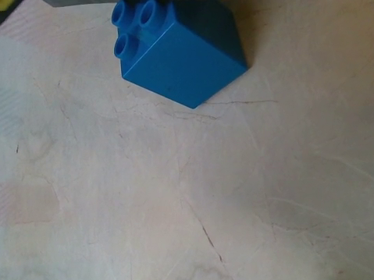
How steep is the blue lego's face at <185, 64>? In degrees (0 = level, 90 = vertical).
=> 86 deg.
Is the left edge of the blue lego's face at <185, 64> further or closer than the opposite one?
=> Closer.
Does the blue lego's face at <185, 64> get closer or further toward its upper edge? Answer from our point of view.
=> Closer.
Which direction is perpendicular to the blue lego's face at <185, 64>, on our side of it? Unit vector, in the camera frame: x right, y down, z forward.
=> [0.15, 0.87, -0.48]
